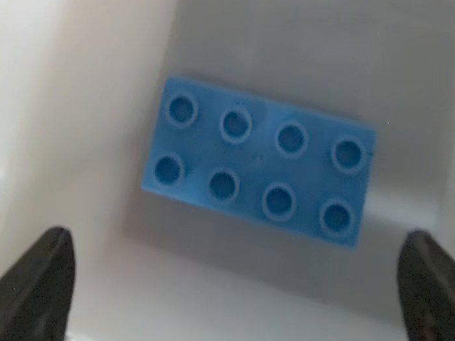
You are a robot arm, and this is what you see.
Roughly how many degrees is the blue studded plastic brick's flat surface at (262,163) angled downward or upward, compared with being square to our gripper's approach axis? 32° upward
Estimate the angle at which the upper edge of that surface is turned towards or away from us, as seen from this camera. 14° towards us
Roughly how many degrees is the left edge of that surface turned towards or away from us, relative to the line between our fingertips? 5° away from us
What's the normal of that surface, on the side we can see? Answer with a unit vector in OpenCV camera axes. x=-0.11, y=0.25, z=-0.96
